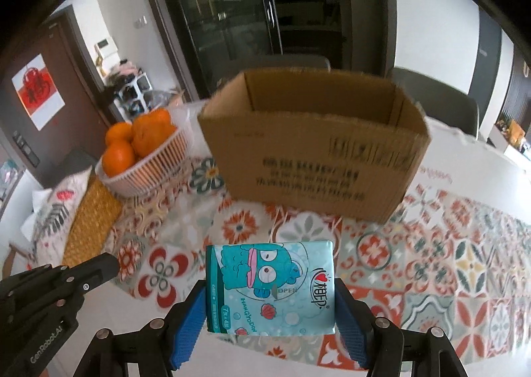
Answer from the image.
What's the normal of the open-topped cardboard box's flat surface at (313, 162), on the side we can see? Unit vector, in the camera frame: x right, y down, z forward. [-0.29, 0.76, -0.58]
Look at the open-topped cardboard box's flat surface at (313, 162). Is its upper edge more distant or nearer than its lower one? nearer
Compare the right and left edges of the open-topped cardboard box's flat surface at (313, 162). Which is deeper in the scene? left
